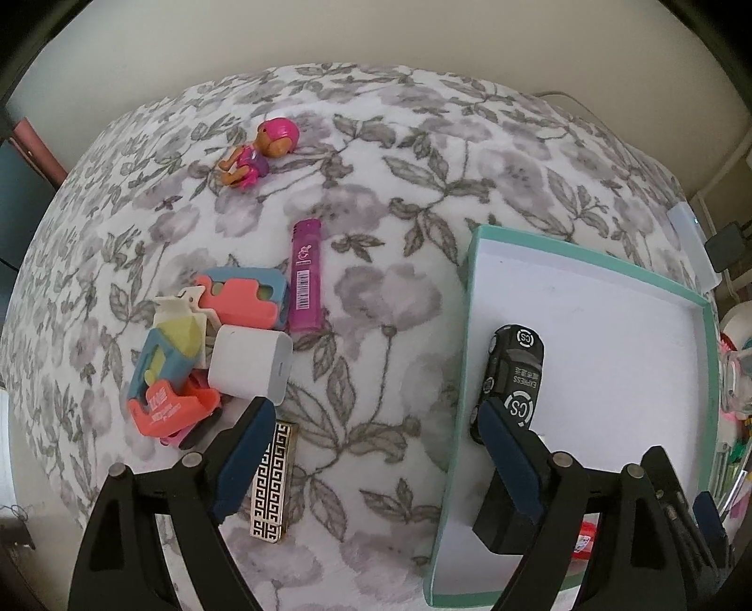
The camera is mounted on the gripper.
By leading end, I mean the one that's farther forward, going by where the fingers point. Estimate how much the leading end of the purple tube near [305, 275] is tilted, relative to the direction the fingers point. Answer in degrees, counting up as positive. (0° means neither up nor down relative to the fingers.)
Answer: 58
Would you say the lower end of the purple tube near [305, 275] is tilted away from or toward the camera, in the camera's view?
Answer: toward
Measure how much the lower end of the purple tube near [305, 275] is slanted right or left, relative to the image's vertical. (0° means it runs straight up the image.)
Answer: right by 1 degree
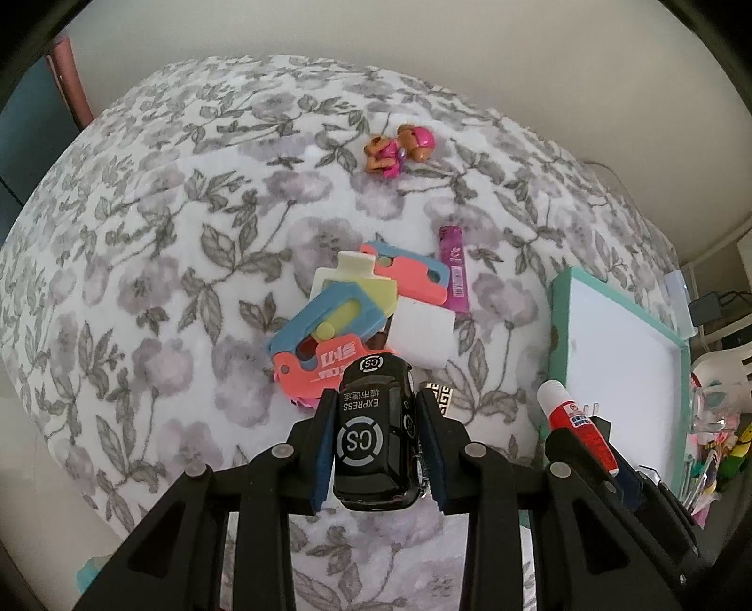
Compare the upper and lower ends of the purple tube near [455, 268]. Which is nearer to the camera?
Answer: lower
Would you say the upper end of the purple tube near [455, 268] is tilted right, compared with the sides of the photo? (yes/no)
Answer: no
